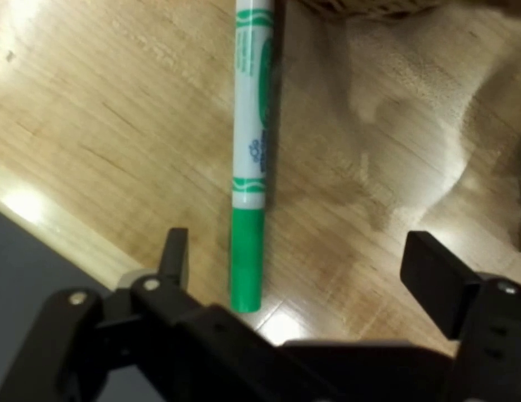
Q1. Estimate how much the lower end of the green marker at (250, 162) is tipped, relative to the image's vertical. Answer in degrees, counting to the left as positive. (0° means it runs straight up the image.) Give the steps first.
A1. Ends: lower (245, 312); upper (256, 0)
Result: 2

